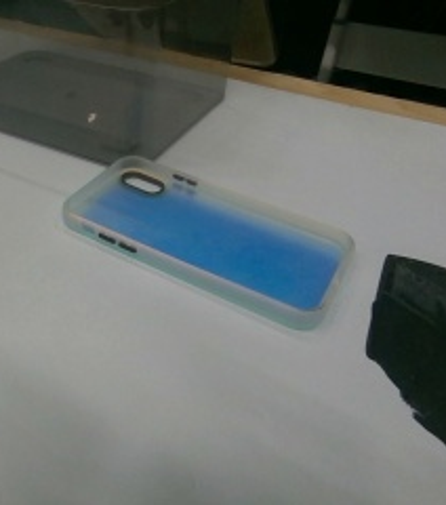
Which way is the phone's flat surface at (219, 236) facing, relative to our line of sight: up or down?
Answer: Up
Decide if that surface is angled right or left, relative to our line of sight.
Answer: Right
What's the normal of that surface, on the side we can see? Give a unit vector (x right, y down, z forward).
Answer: (0.14, -0.77, -0.63)
